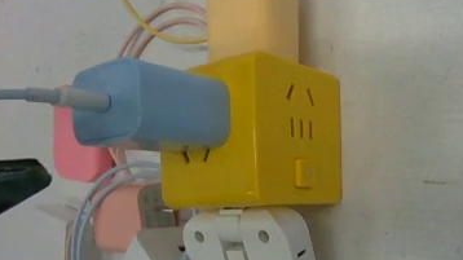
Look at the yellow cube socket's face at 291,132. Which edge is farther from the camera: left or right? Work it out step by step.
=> Normal (right, down, forward): (0.67, -0.13, -0.73)
Result: Right.
